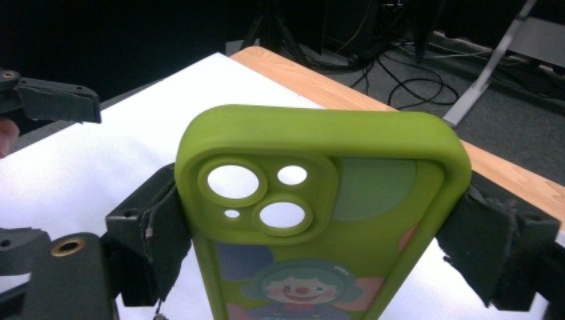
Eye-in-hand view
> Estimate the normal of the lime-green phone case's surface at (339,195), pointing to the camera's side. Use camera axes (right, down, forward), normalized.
(0.00, 0.61, -0.79)
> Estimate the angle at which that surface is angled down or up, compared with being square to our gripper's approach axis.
19° down
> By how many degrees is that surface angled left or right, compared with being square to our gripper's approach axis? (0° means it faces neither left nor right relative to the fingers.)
0°
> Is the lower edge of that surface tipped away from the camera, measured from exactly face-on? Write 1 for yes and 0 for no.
1
